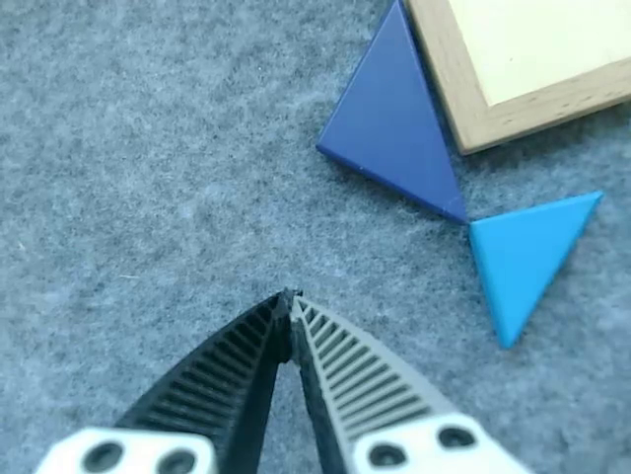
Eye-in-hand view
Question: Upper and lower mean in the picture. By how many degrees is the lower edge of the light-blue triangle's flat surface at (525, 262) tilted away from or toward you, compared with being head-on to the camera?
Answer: Toward me by 2°

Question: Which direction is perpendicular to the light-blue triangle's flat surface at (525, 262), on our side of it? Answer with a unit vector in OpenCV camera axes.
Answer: (-0.16, -0.08, -0.98)

